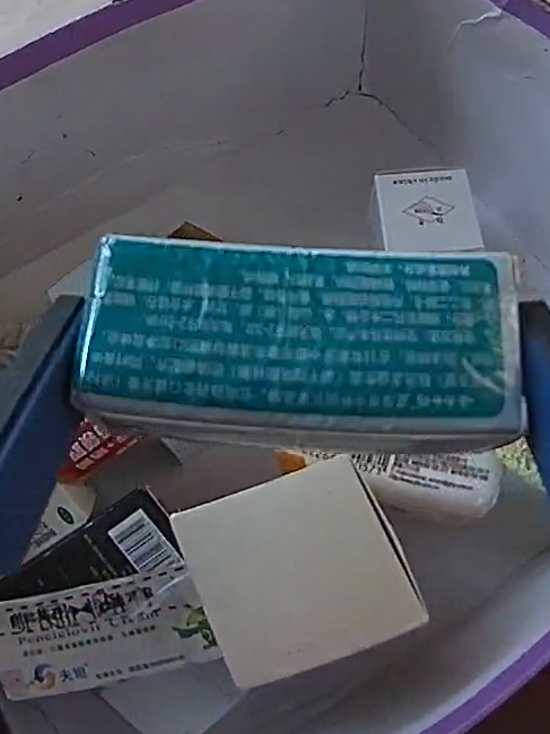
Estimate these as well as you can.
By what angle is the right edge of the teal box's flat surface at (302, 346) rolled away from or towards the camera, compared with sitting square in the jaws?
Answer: 0 degrees
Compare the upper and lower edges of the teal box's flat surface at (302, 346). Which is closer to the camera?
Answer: the lower edge
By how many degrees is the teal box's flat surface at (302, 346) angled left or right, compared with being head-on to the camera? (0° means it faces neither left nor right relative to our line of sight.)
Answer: 0 degrees
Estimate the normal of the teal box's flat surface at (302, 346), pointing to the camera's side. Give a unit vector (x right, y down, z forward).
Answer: x=-0.03, y=-0.29, z=-0.96
